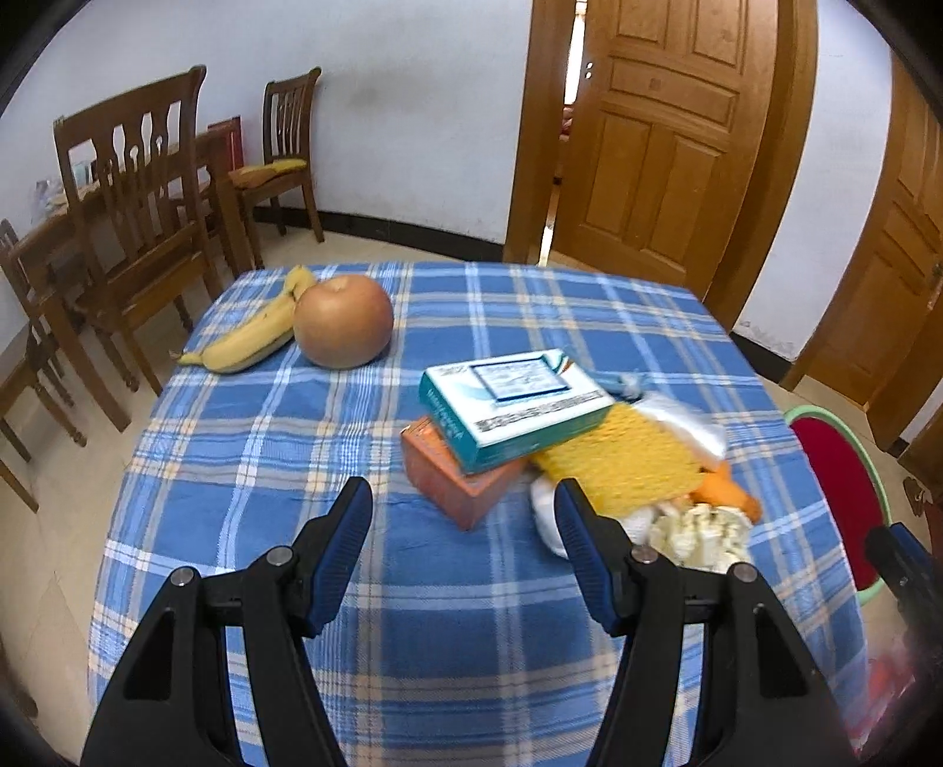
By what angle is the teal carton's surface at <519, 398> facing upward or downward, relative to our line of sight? Up by 50°.
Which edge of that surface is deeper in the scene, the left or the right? Right.
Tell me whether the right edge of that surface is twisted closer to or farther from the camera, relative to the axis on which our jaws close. Farther.
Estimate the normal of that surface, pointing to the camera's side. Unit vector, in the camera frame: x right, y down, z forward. x=0.26, y=-0.75, z=-0.61
